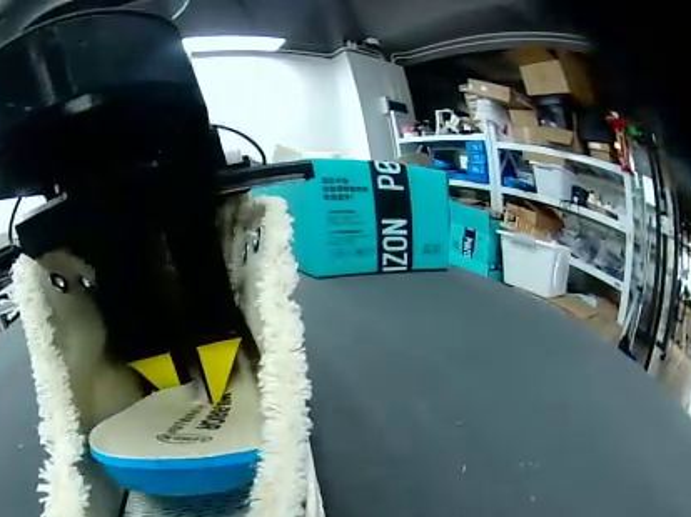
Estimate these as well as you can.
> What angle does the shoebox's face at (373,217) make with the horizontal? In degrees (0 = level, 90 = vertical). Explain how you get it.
Normal (right, down, forward): x=0.49, y=0.17, z=-0.86
Up: x=-0.02, y=-0.98, z=-0.18
Result: 89 degrees
